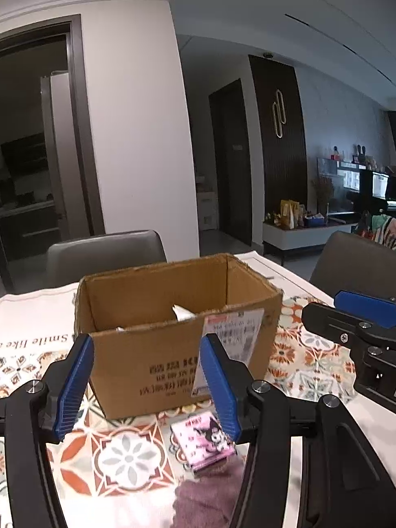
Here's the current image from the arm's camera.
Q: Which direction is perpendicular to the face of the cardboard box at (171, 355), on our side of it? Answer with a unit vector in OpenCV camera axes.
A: x=0.36, y=0.36, z=-0.86
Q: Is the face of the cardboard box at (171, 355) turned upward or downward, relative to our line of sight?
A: Down.
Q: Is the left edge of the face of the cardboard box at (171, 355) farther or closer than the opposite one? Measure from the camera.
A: Closer.
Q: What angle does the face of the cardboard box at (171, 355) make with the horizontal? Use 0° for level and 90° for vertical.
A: 90°.
